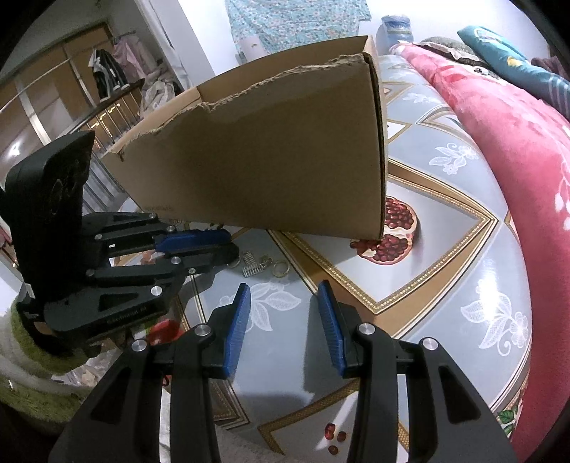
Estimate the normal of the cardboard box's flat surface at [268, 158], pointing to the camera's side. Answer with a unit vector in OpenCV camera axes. [-0.33, 0.81, -0.48]
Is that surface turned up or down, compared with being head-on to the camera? Down
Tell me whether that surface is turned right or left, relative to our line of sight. Left
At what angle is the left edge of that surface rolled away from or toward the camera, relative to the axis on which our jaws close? Away by 20 degrees
